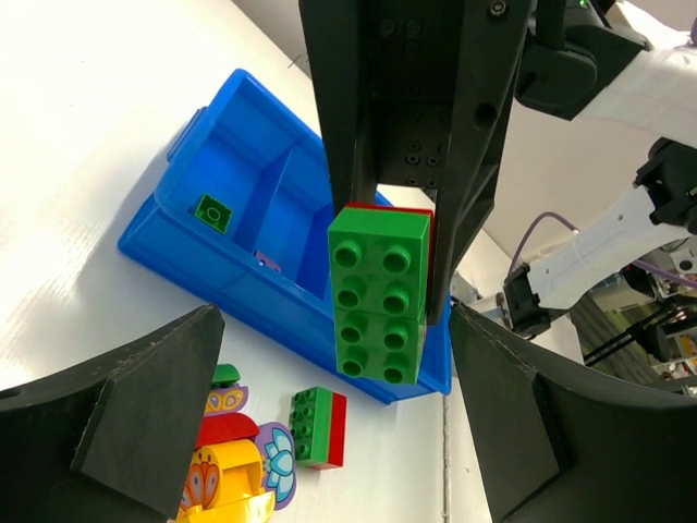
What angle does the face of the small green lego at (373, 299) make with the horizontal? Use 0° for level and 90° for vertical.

77°

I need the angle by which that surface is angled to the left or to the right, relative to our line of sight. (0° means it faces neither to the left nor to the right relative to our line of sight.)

9° left

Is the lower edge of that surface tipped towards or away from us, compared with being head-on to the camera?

away

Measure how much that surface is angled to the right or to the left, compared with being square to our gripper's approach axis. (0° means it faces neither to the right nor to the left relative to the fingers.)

11° left

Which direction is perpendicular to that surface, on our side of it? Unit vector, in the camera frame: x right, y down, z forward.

x=-0.18, y=0.44, z=-0.88

